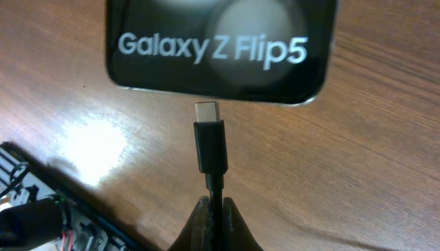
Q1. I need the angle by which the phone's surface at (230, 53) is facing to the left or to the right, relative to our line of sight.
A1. to the left by 13°

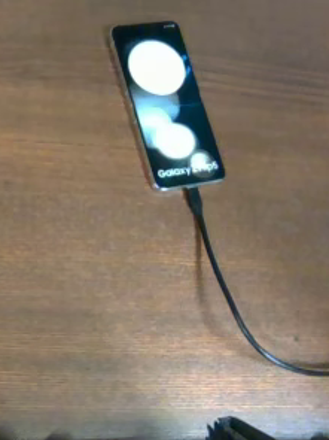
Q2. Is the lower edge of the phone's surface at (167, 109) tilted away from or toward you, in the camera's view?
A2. toward me

